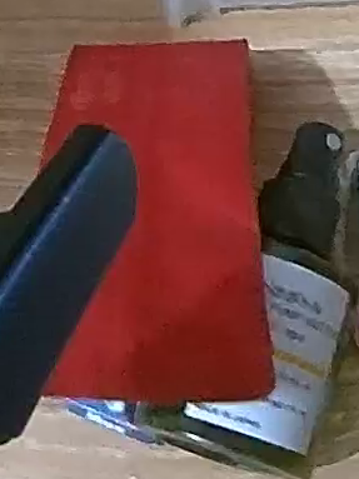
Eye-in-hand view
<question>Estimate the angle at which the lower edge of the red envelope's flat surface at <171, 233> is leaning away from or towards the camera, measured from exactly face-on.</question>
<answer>39° towards</answer>
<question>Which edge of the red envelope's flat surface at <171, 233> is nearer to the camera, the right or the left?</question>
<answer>right</answer>
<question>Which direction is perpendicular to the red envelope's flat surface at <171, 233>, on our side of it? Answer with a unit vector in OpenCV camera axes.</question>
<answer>x=-0.15, y=-0.61, z=-0.78</answer>
